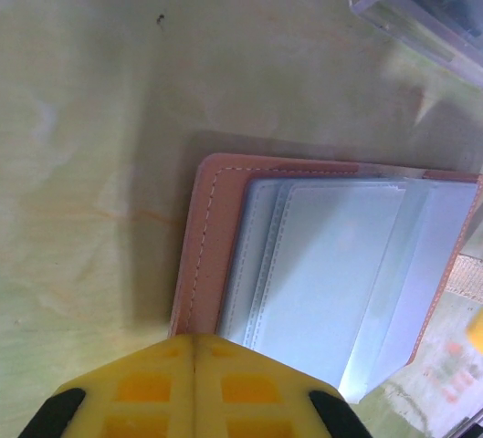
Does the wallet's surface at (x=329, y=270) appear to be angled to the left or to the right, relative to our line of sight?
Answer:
Right
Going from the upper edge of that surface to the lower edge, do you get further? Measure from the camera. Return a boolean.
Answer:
True
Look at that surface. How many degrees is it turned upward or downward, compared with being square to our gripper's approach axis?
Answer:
10° up
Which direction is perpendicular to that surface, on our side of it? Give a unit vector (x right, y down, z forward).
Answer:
(0.63, 0.28, -0.72)
